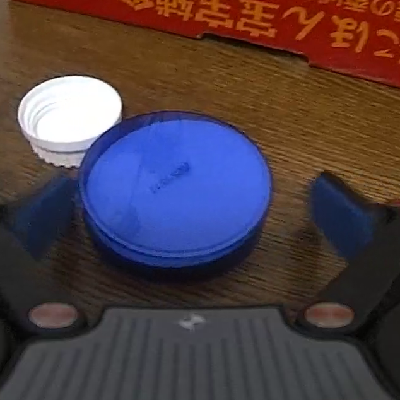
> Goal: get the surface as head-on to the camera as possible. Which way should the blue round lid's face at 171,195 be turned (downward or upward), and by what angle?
Turn it down by 19°
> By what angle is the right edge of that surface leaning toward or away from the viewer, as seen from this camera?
Away by 11°
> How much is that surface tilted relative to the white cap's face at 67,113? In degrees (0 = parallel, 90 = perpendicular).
20°
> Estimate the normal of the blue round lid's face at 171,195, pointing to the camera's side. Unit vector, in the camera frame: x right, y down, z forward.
[0.23, -0.32, -0.92]
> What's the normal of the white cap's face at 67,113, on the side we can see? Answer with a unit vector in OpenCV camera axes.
[0.00, -0.55, -0.83]
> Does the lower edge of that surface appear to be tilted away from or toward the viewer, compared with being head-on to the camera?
Toward
